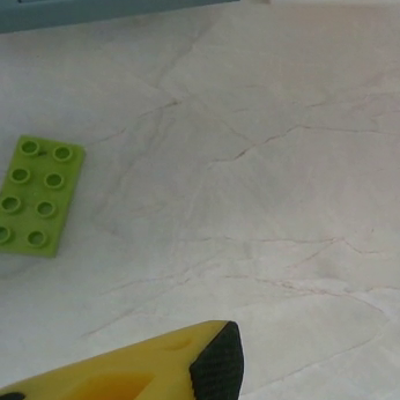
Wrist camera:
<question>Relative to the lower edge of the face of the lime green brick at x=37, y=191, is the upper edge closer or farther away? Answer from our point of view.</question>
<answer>farther away</answer>
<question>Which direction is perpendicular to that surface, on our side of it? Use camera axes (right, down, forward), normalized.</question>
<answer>x=0.02, y=-0.22, z=-0.98</answer>
